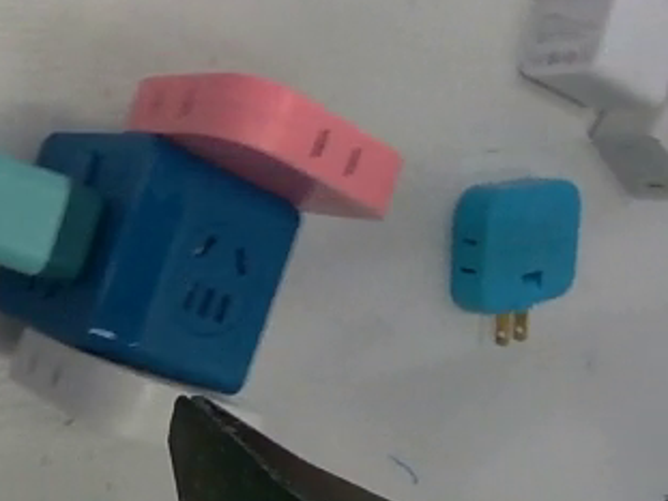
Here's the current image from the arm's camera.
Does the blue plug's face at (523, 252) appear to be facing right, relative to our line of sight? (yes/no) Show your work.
Normal (right, down, forward): (0.72, 0.15, -0.68)
Result: yes
